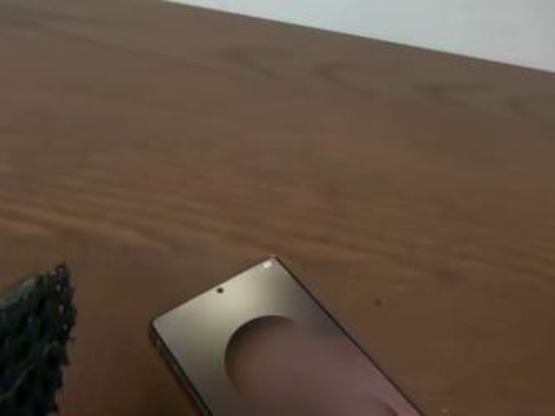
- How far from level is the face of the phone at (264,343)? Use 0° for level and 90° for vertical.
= 3°.
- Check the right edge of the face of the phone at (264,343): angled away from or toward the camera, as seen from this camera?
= Away.
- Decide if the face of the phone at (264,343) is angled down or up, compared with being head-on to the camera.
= Up.
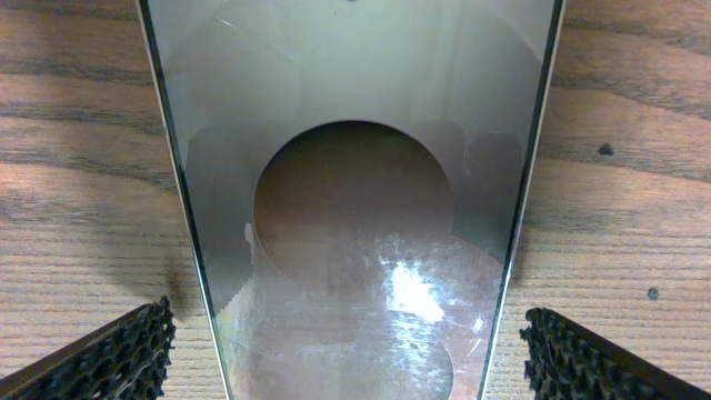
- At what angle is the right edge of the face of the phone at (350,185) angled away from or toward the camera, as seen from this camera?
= Away by 1°.
